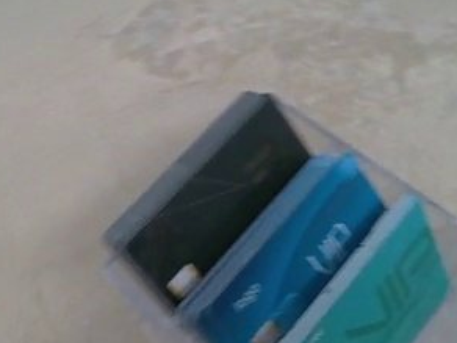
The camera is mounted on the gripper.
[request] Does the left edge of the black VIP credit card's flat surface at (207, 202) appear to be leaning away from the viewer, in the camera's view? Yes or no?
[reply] no
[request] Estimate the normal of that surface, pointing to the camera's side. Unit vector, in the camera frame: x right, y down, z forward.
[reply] [0.50, -0.05, -0.86]
